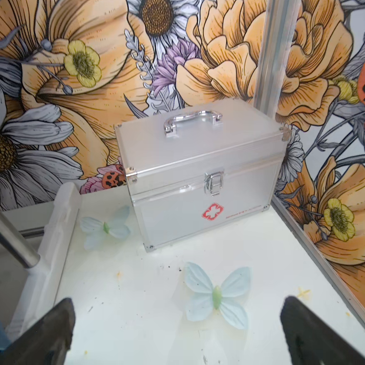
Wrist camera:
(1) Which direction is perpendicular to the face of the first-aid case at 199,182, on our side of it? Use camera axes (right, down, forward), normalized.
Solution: x=0.34, y=0.59, z=-0.74
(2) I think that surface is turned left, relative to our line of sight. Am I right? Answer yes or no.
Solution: No
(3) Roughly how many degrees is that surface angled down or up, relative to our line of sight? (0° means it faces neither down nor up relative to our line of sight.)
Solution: 40° down
